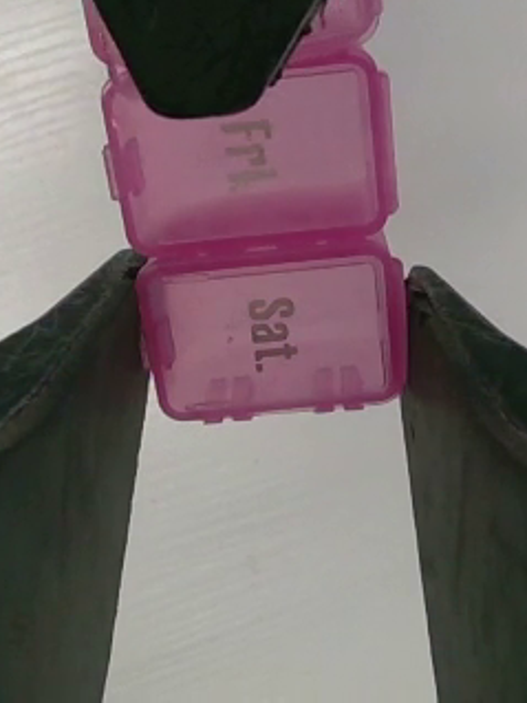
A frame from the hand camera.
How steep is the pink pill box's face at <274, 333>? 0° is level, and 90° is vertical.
13 degrees
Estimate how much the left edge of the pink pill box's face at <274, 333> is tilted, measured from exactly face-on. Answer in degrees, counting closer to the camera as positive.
-2
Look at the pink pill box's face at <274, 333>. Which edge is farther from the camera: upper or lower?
the lower edge
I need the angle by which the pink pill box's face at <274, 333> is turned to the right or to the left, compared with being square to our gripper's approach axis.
1 degree to the left
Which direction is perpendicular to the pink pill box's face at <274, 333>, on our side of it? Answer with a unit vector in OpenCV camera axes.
(-0.04, 0.51, -0.86)
